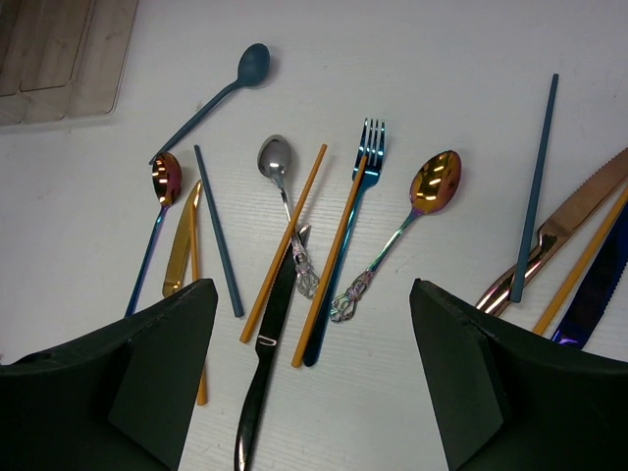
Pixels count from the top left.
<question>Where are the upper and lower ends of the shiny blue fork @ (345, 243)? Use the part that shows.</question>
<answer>(385, 120) and (306, 365)</answer>
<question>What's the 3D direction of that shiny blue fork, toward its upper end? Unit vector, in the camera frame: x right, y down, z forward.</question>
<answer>[0.31, -0.94, 0.11]</answer>
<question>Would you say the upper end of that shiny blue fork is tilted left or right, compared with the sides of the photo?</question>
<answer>right</answer>
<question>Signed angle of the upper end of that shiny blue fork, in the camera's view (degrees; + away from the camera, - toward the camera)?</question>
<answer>7</answer>
